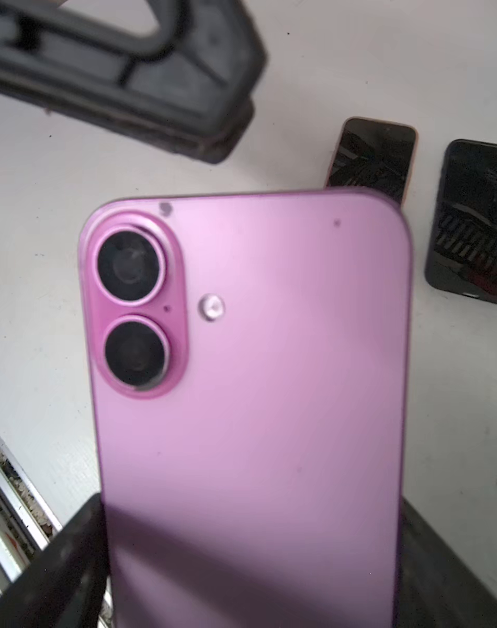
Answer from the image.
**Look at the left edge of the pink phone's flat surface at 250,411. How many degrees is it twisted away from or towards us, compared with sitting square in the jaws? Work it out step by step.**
Normal (right, down, forward): [-0.08, 0.18, -0.98]
Line between the fingertips: [1.00, 0.00, 0.01]
Result: Away from us by 5 degrees.

